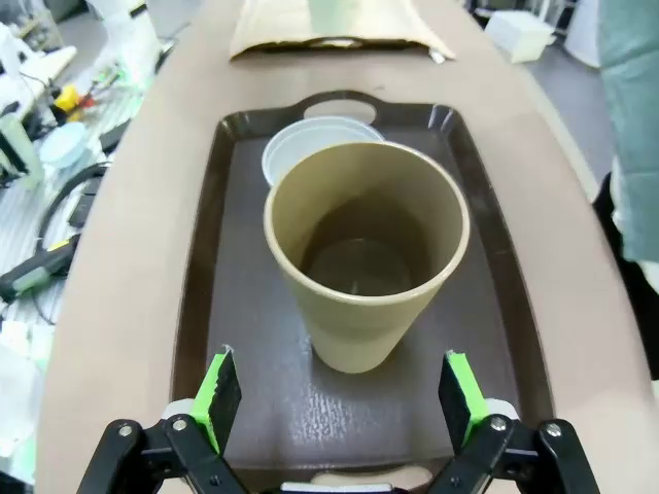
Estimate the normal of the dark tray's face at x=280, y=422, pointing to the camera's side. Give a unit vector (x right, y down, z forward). (-0.03, -0.54, -0.84)
